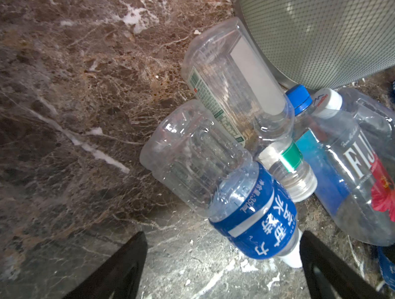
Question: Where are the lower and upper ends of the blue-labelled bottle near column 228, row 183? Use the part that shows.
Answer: column 302, row 265 and column 167, row 116

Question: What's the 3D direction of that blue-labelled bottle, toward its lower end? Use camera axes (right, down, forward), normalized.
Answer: (0.69, 0.72, -0.01)

